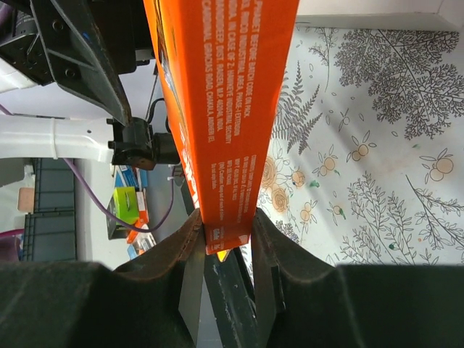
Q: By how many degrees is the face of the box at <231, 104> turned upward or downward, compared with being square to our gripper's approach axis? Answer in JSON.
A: {"direction": "down", "degrees": 5}
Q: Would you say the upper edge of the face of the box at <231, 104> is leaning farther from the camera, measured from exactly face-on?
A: No.
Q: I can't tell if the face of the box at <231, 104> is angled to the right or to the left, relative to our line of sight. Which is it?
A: Right.
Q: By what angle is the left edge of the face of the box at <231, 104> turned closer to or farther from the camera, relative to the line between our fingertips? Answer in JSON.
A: {"direction": "closer", "degrees": 15}
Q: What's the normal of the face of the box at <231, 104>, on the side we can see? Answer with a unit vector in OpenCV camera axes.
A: [0.26, 0.79, -0.56]
